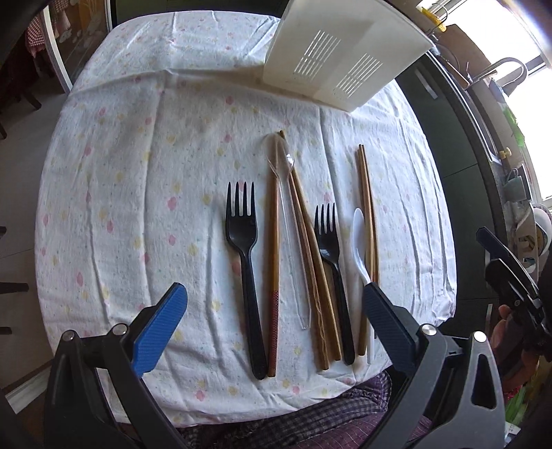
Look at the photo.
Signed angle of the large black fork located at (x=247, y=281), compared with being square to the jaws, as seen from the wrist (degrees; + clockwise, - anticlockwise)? -8
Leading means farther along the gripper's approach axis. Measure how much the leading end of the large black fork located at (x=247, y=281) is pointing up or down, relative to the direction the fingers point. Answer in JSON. {"direction": "up", "degrees": 66}
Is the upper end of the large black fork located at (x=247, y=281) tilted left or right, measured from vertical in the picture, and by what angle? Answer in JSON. {"direction": "left", "degrees": 8}
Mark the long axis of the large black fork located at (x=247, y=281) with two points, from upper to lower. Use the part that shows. (x=236, y=181) and (x=263, y=379)
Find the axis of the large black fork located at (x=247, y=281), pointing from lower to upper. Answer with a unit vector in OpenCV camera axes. (-0.13, -0.98, 0.16)
